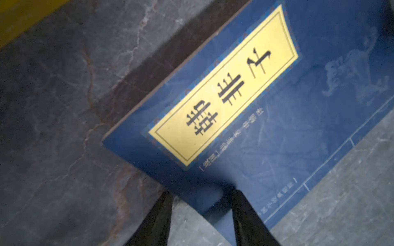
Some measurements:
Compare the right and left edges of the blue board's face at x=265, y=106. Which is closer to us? Left.
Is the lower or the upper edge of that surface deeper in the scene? Lower.
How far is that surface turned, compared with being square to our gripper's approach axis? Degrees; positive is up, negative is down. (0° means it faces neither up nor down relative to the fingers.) 13
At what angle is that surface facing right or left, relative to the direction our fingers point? 12 degrees right.
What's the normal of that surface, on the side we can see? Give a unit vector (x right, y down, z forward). [0.21, 0.23, -0.95]
